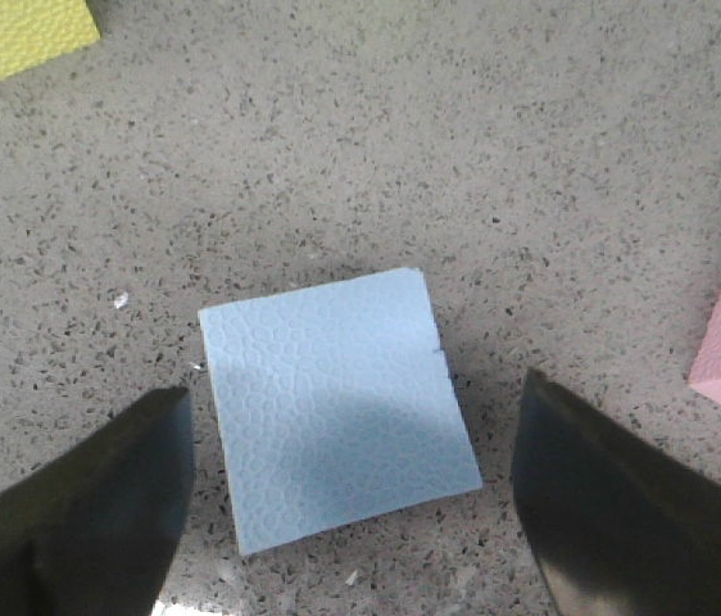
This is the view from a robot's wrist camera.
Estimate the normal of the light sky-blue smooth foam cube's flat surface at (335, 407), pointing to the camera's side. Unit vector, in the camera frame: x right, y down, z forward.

x=0.10, y=-0.24, z=-0.96

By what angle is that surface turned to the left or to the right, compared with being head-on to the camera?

Right by 4°

